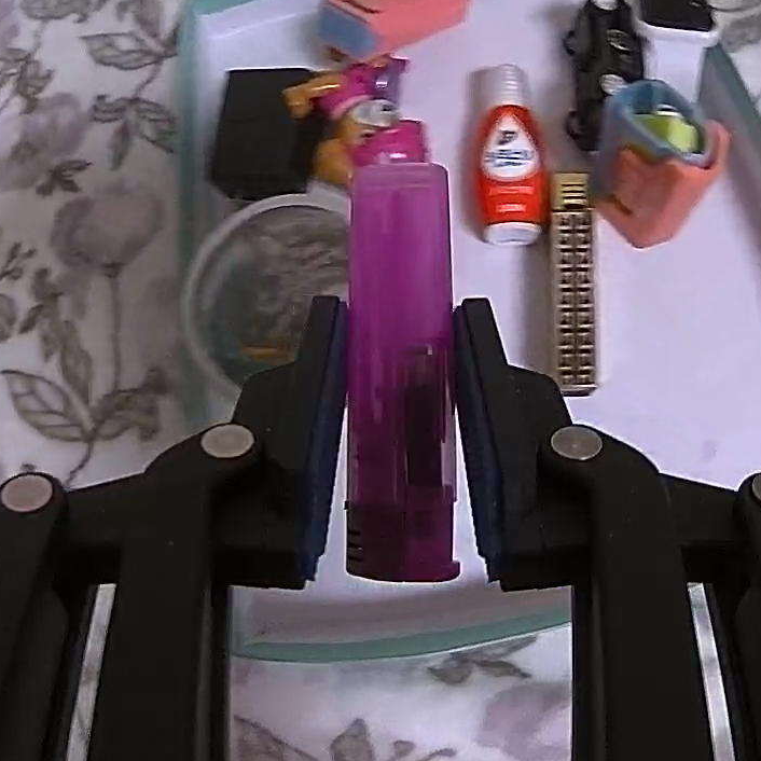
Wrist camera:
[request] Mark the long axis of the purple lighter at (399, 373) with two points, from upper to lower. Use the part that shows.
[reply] (394, 163) and (405, 582)
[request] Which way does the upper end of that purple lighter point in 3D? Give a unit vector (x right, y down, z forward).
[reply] x=-0.02, y=-1.00, z=-0.01
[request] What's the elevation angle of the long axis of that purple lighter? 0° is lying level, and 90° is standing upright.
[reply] 10 deg
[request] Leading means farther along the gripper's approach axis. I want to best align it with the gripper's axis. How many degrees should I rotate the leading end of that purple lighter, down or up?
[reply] Turn it 55 deg down
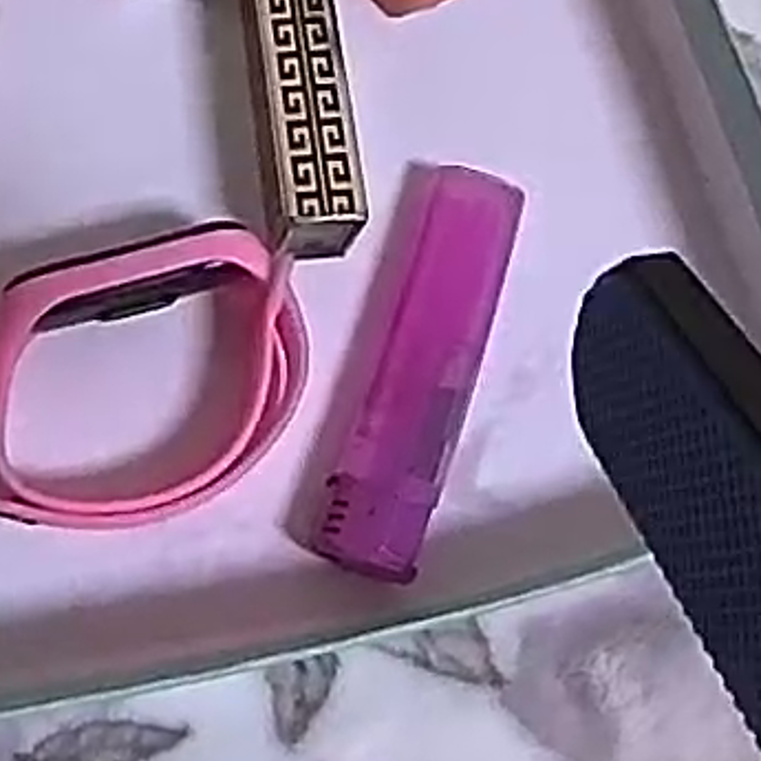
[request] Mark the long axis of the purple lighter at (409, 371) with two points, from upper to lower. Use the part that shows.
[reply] (469, 166) and (340, 572)
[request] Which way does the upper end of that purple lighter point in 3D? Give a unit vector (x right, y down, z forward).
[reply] x=0.28, y=-0.90, z=0.33
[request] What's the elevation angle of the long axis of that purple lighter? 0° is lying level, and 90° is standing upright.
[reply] 1 deg
